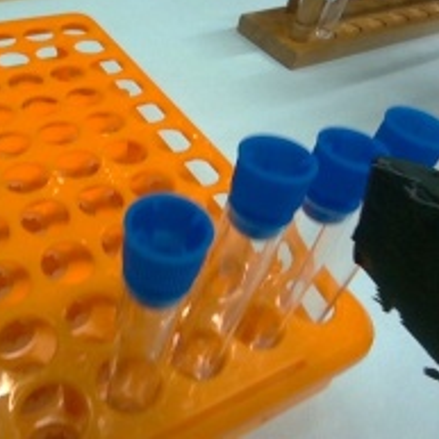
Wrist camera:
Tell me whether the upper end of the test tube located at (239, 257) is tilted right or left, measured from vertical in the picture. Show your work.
Ends: upper (286, 140); lower (190, 377)
Result: Right

